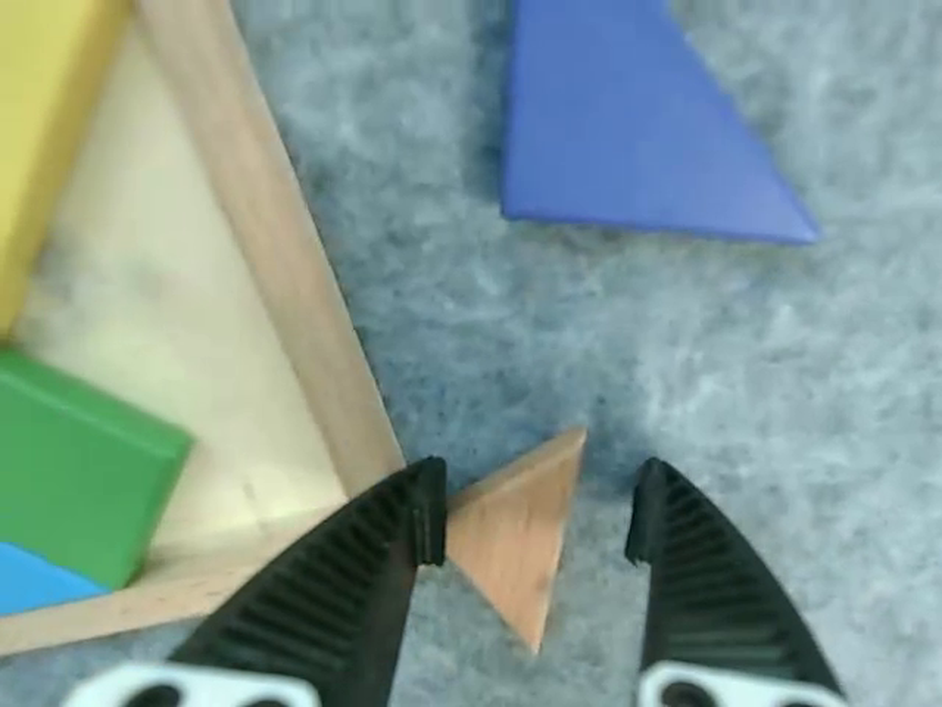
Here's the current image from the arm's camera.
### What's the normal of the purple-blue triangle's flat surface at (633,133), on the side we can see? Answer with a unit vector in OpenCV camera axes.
x=-0.11, y=0.33, z=-0.94

